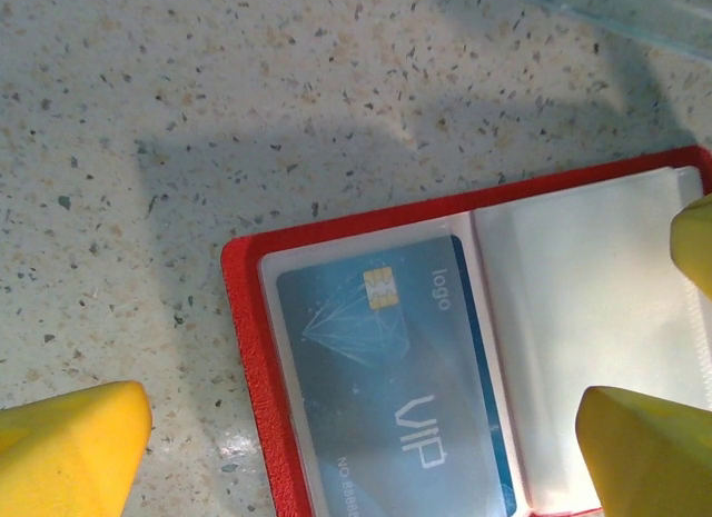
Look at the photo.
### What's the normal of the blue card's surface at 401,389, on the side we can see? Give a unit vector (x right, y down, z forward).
(0.07, 0.02, -1.00)

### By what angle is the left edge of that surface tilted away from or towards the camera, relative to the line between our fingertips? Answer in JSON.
{"direction": "towards", "degrees": 5}

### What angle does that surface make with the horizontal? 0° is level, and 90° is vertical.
1 degree.

